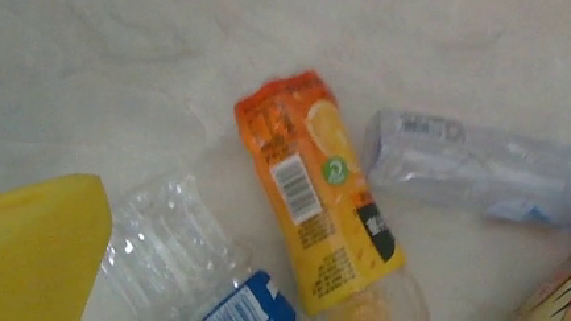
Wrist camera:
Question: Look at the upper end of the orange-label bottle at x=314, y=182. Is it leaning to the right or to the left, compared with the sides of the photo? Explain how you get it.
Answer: Ends: upper x=278, y=79; lower x=355, y=295
Result: Left.

